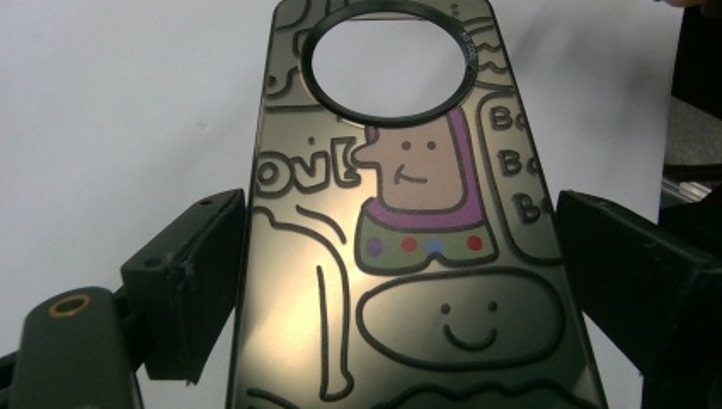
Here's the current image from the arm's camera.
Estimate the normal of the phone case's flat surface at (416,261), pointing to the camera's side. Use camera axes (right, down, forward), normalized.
x=0.01, y=-0.44, z=-0.90
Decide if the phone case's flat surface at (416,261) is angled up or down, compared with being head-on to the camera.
up
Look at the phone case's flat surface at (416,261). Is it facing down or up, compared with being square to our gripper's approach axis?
up
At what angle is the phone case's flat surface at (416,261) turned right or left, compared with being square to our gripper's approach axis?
1° right
